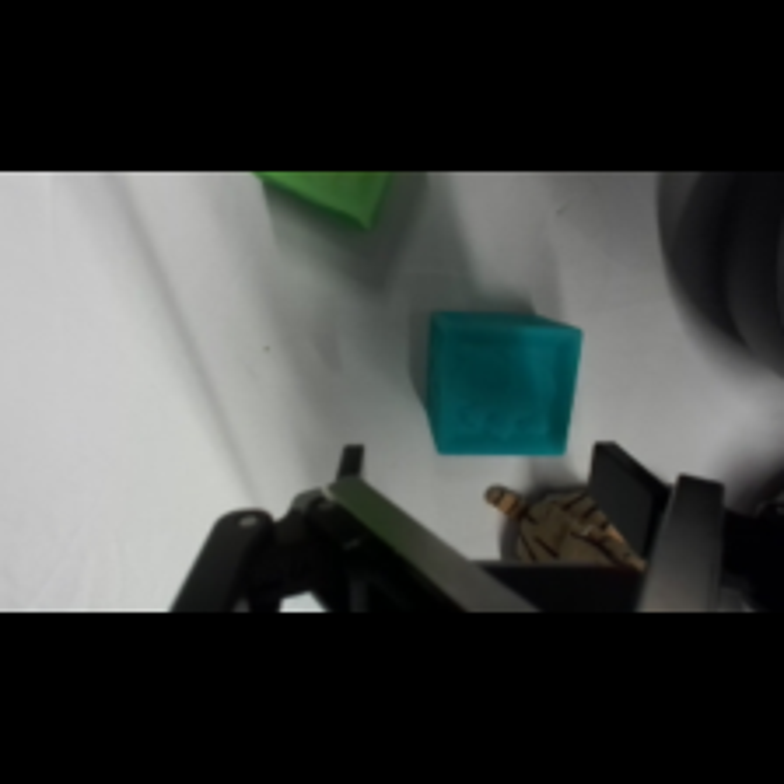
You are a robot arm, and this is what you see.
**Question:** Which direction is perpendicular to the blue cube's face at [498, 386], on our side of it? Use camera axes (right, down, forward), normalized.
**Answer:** [0.00, 0.23, -0.97]

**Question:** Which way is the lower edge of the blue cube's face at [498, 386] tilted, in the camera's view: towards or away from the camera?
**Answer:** Away

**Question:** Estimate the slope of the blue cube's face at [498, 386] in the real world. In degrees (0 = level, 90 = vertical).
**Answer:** 1°

